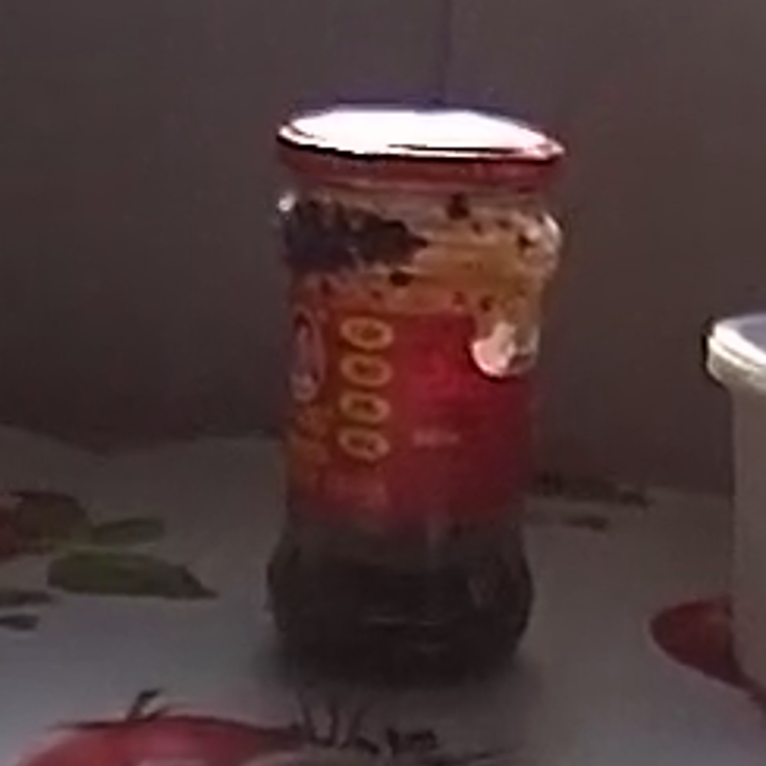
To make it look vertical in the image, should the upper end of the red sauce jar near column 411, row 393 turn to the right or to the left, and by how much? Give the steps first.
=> Ends: upper column 423, row 106; lower column 396, row 683
Result: turn it to the left by 3°
